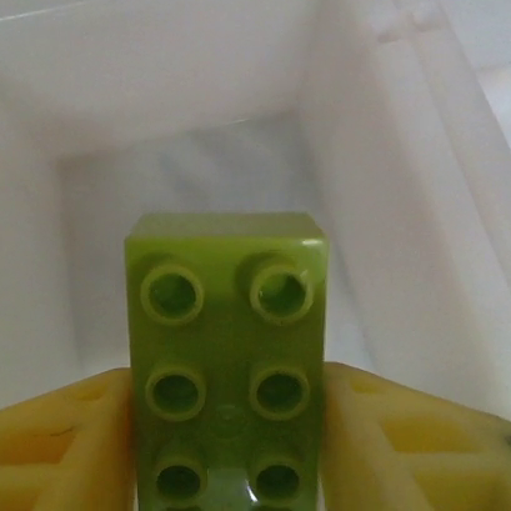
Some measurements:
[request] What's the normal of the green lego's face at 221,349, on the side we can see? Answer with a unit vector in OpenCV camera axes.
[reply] x=0.05, y=0.25, z=-0.97
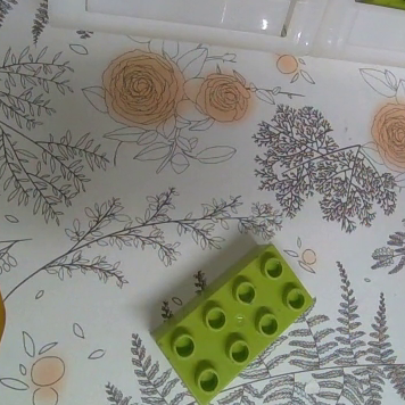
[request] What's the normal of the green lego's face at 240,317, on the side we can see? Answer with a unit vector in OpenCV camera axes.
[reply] x=0.20, y=-0.16, z=-0.97
